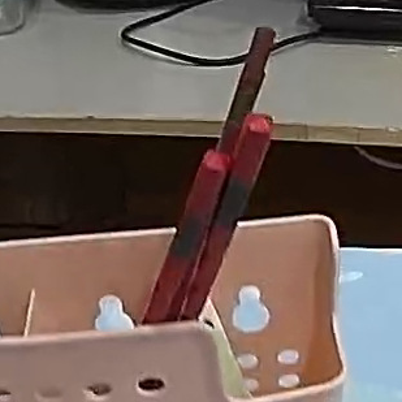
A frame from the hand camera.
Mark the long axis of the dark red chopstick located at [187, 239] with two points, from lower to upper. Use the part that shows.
[154, 327] and [221, 151]
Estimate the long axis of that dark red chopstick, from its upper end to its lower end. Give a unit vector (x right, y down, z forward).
(-0.25, 0.66, 0.71)
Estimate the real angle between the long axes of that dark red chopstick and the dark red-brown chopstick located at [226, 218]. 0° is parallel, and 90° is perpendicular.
2 deg.
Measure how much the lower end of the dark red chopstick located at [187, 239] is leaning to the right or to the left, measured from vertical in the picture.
21 deg left.
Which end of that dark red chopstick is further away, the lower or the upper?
Lower.
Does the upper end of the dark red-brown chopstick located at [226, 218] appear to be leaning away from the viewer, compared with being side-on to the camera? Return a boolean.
False
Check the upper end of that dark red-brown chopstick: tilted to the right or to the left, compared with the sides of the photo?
Right.
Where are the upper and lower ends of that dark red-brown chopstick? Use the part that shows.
[264, 115] and [187, 321]
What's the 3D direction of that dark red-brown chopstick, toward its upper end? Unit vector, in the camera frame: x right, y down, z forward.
(0.22, -0.65, -0.73)
